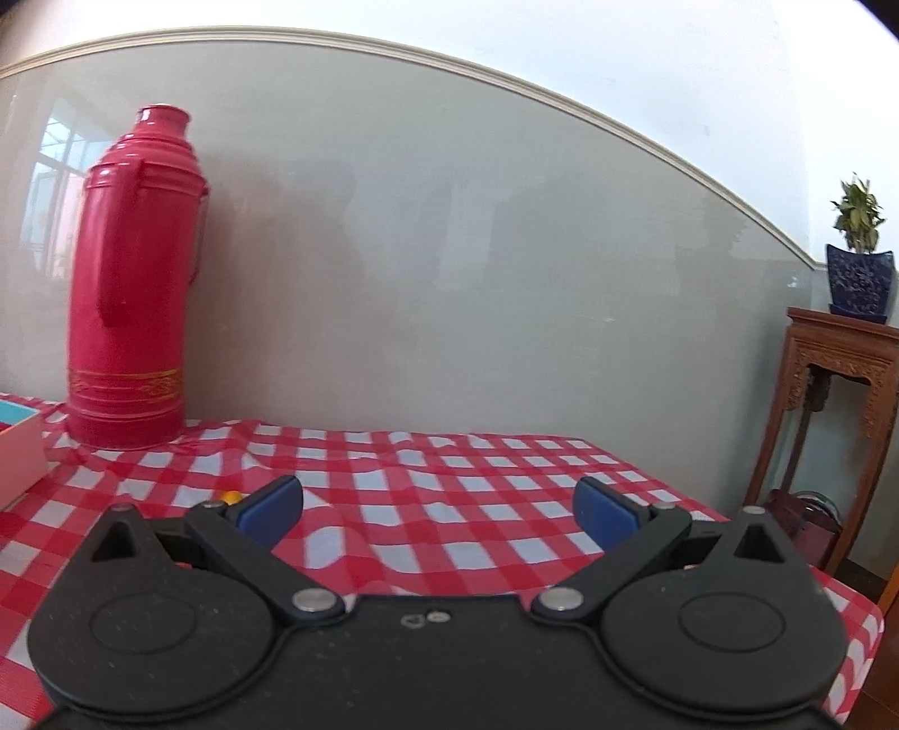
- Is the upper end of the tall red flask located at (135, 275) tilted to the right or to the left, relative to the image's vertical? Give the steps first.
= Ends: upper (178, 107); lower (126, 448)
Result: Right
